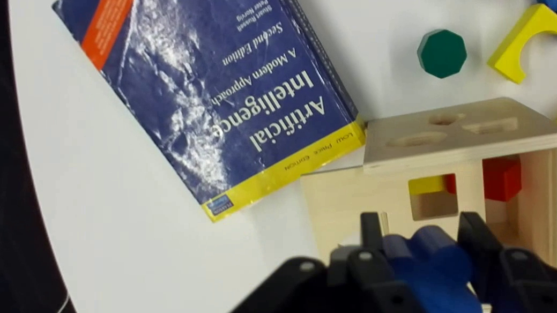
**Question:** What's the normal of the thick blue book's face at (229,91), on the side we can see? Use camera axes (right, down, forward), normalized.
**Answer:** x=-0.23, y=0.28, z=-0.93

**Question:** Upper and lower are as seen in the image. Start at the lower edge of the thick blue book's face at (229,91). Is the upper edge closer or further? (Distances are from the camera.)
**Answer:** closer

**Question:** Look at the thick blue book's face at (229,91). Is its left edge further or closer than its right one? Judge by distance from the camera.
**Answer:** further

